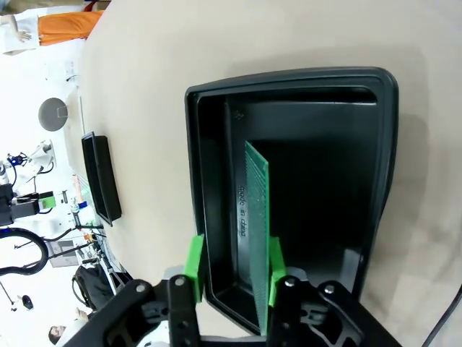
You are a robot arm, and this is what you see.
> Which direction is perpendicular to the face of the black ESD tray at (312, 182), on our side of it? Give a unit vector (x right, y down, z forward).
(-0.72, 0.21, -0.66)
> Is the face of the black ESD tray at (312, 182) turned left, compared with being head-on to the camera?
yep
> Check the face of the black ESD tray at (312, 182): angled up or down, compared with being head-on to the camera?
down
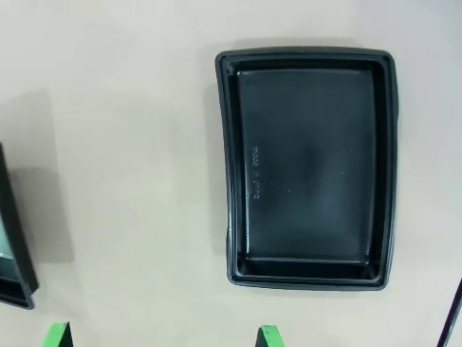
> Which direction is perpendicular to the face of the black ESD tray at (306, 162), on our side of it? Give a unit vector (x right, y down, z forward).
(-0.15, 0.16, -0.98)
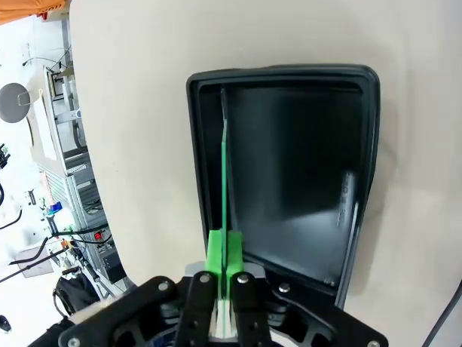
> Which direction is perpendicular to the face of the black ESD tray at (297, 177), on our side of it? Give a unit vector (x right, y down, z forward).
(-0.63, 0.31, -0.71)
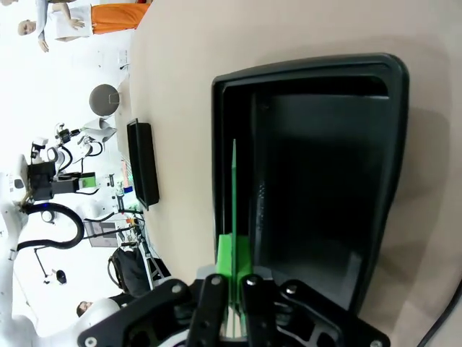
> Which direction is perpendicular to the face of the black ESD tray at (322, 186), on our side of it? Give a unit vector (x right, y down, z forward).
(-0.86, 0.15, -0.49)
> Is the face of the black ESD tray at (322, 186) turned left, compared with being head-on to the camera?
yep
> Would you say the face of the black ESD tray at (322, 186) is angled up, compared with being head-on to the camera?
nope
